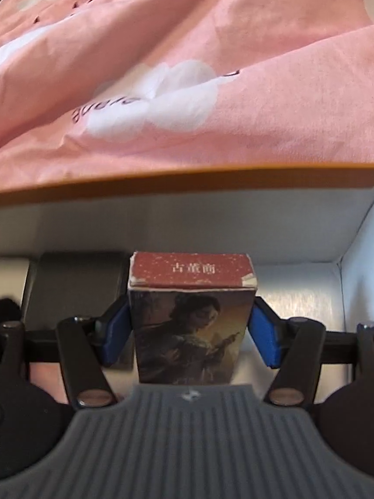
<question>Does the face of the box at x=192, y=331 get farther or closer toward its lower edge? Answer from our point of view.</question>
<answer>farther</answer>
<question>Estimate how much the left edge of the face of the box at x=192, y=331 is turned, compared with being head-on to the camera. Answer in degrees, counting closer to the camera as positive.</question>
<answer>3</answer>
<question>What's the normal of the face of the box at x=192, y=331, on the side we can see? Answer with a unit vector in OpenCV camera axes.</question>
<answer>(0.02, 0.55, -0.84)</answer>
